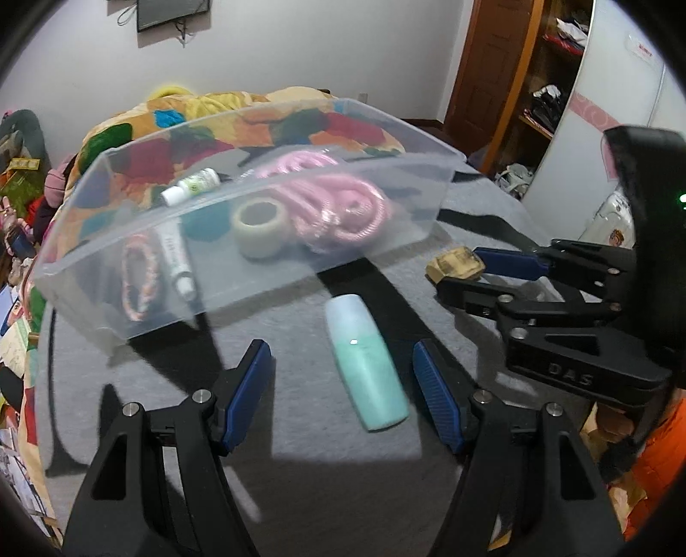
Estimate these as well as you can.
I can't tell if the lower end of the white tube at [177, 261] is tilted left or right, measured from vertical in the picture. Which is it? Right
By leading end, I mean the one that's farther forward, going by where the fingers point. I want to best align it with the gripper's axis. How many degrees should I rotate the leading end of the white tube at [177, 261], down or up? Turn it up by 57°
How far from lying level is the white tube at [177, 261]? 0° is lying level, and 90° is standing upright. 80°
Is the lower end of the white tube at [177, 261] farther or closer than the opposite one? Farther
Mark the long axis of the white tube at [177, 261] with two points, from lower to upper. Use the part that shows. [190, 301] and [167, 221]
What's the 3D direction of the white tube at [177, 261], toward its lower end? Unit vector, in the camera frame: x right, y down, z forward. x=-0.24, y=0.64, z=0.73
